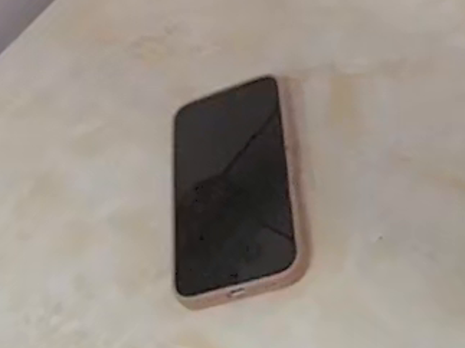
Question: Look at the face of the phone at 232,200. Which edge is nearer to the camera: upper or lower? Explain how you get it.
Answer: Normal (right, down, forward): x=-0.38, y=-0.65, z=-0.66
Result: Lower.

